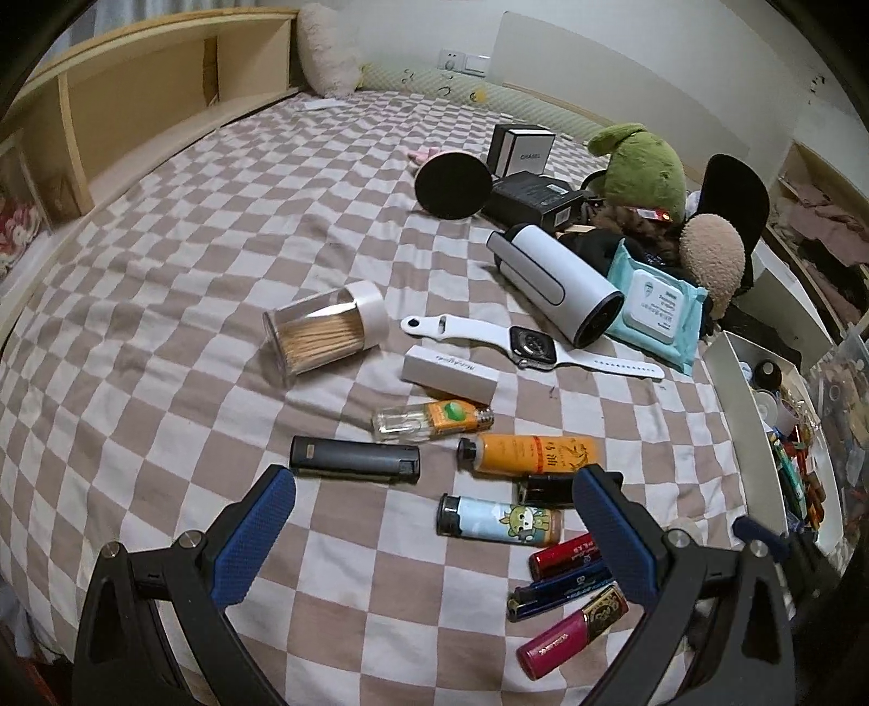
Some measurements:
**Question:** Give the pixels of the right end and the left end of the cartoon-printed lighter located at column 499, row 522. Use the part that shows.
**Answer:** column 561, row 529 and column 437, row 512

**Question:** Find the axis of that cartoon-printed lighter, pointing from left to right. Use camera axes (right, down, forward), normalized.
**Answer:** [0.97, 0.25, 0.07]

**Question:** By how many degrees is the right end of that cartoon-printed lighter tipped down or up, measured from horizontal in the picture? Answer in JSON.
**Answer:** {"direction": "down", "degrees": 7}

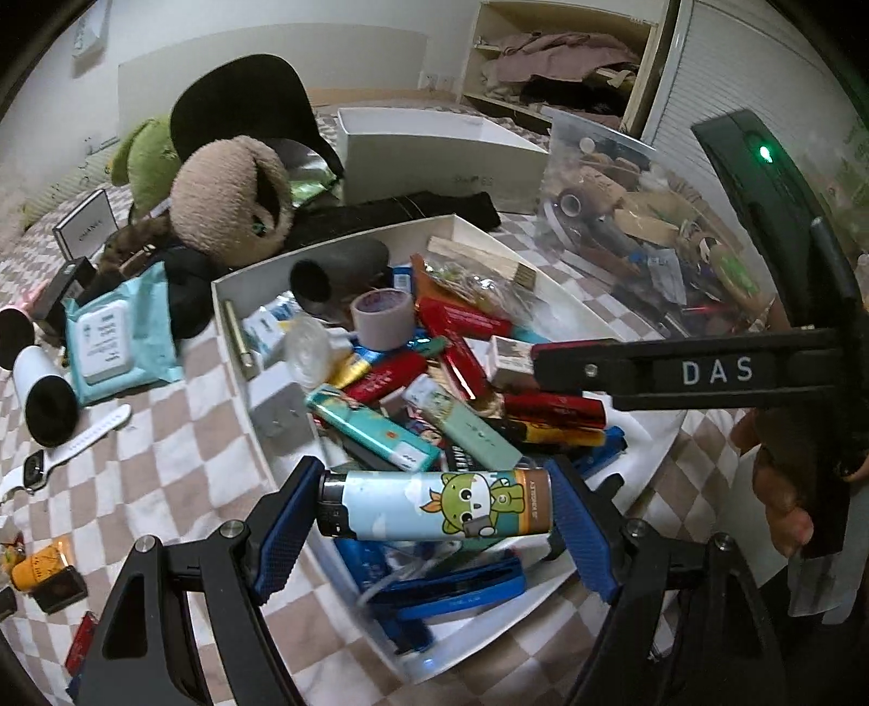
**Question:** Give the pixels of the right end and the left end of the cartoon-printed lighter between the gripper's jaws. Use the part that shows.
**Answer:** column 551, row 500 and column 317, row 504

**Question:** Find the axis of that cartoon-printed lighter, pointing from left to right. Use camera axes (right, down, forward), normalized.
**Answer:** [1.00, -0.01, 0.02]

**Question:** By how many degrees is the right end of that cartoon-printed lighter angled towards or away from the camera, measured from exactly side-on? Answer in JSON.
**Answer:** {"direction": "away", "degrees": 1}

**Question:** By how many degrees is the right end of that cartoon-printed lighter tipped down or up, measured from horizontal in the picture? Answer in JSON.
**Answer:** {"direction": "up", "degrees": 1}

